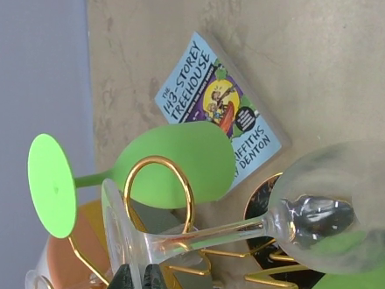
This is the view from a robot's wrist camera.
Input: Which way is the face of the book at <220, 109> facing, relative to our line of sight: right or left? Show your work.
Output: Normal (right, down, forward): x=-0.66, y=0.10, z=-0.74
Result: Left
